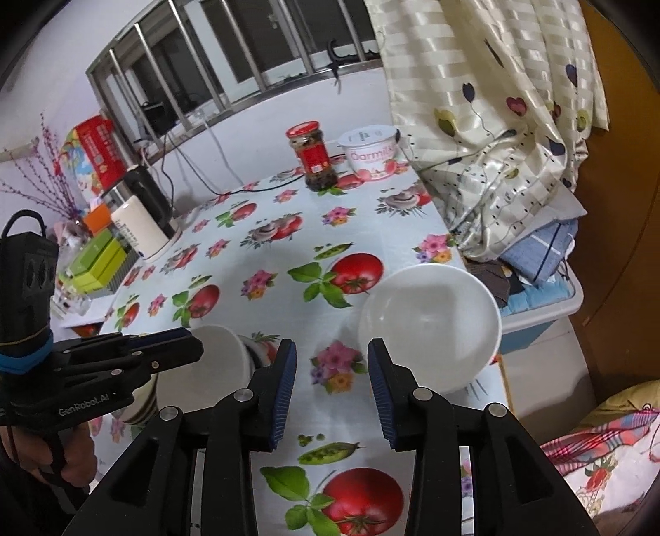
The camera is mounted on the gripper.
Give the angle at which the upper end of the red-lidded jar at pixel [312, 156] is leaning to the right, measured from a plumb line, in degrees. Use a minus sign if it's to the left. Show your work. Ends: upper [300, 123]; lower [325, 189]
Axis, lower to upper (right, down, forward): x=-0.29, y=-0.65, z=-0.70
Up: x=-0.29, y=-0.67, z=-0.68
Result: 0
